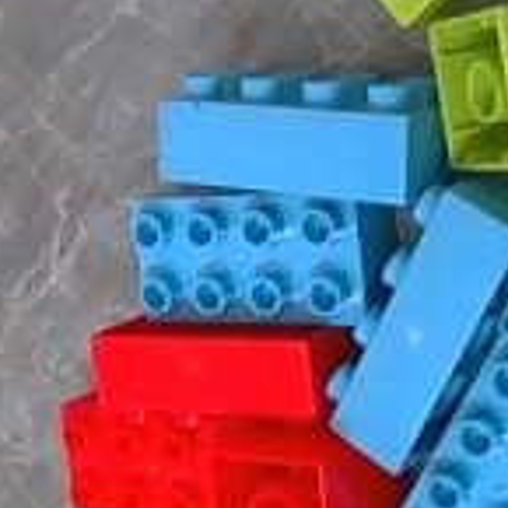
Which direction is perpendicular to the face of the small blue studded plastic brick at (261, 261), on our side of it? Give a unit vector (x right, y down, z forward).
(-0.54, 0.19, -0.82)
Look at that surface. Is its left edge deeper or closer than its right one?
deeper
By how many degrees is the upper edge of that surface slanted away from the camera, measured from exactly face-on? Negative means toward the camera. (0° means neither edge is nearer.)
-13
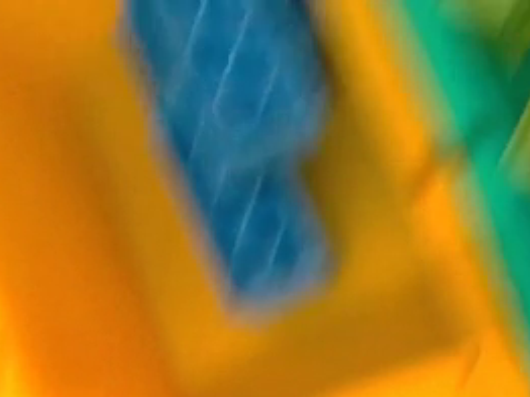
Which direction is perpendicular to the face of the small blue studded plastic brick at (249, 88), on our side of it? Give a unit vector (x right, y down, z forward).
(-0.24, -0.31, -0.92)
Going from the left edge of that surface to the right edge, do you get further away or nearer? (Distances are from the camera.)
nearer
